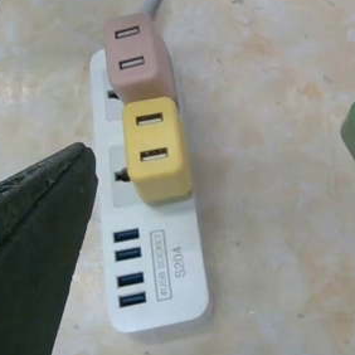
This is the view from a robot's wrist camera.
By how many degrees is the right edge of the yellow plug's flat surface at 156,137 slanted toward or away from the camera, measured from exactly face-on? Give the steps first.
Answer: Normal (right, down, forward): [-0.11, -0.31, -0.94]
Result: 9 deg toward
